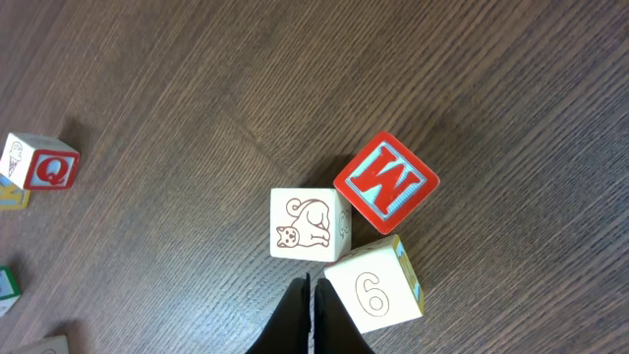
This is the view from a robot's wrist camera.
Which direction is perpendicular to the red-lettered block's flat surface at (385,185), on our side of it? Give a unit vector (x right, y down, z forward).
[-0.34, -0.03, -0.94]
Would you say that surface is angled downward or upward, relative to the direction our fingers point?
upward
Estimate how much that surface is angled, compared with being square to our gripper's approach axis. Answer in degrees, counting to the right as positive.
-22
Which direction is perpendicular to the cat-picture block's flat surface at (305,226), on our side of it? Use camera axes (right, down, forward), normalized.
[-0.33, -0.02, -0.94]
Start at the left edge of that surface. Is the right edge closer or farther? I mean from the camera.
closer
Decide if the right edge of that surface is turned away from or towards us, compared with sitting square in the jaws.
towards us
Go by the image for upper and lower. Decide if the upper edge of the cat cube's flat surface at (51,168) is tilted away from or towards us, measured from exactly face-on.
towards us
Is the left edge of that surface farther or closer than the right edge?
closer
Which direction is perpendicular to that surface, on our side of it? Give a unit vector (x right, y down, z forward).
[0.85, 0.42, -0.33]
